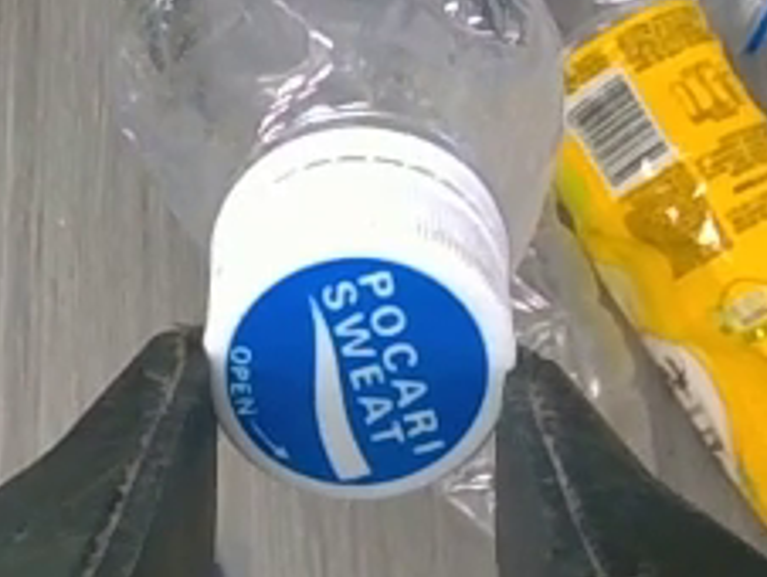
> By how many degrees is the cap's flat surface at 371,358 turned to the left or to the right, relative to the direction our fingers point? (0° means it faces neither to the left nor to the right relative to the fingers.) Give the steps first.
Normal (right, down, forward): (0.06, 0.38, -0.92)
Fingers: (0.01, -0.80, 0.60)
Result: Right by 4 degrees.
